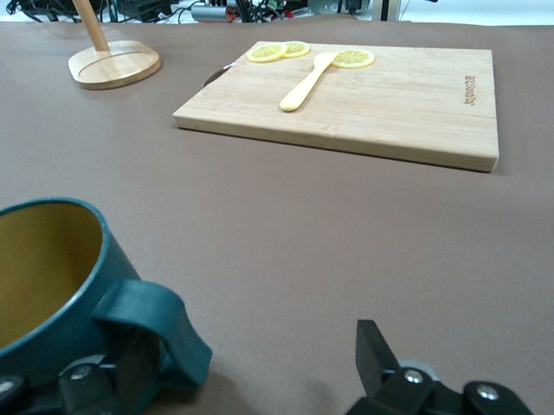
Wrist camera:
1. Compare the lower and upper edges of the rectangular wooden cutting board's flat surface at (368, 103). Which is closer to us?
Lower.
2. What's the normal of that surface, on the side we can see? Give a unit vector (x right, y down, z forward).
x=-0.11, y=-0.71, z=-0.70
